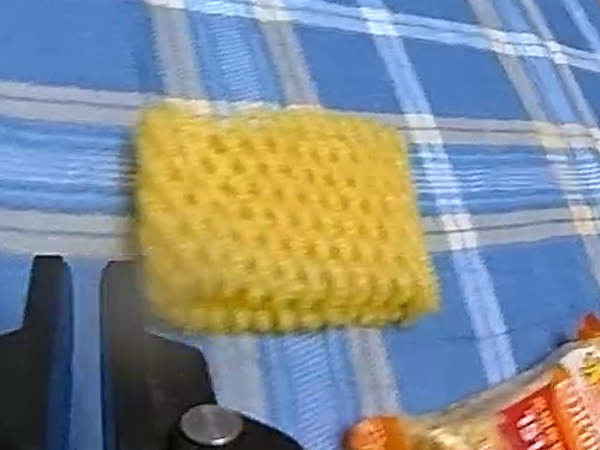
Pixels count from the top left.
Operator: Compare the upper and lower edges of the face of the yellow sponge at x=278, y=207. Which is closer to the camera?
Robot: lower
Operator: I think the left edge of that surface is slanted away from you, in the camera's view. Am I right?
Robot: no
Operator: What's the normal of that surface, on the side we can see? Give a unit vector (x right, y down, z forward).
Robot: (0.47, -0.51, -0.72)
